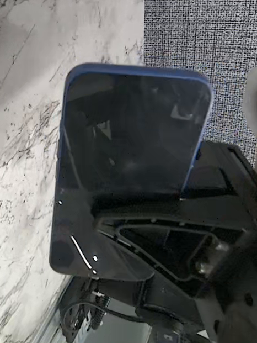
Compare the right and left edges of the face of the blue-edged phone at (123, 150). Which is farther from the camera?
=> Right
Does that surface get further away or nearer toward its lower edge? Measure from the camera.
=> Further away
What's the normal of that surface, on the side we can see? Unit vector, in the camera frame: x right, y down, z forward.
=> (0.13, 0.66, -0.74)
